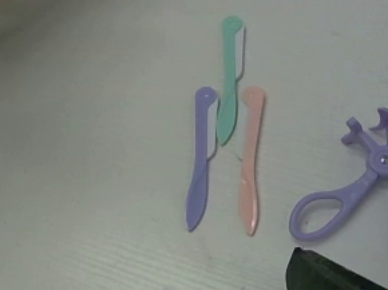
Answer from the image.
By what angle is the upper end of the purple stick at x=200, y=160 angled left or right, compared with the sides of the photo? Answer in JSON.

{"direction": "right", "degrees": 3}

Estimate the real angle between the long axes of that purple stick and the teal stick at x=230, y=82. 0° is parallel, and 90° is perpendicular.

3 degrees

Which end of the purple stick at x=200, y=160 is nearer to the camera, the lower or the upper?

lower

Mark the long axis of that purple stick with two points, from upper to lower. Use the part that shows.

x=203, y=87 and x=196, y=232

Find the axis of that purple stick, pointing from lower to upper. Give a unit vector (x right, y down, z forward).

x=0.05, y=-0.89, z=0.45

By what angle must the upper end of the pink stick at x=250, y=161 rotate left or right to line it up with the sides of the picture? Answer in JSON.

{"turn": "left", "degrees": 4}

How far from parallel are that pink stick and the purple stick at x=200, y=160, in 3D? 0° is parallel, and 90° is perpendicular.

3 degrees

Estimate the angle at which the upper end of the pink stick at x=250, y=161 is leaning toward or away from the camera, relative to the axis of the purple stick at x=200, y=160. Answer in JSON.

{"direction": "toward", "degrees": 1}

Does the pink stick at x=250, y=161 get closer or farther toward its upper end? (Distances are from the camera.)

farther

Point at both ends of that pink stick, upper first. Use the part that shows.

x=256, y=87 and x=245, y=234

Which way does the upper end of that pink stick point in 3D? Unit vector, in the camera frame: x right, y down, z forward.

x=0.10, y=-0.90, z=0.42

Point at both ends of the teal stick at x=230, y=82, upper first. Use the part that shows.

x=236, y=16 and x=224, y=145

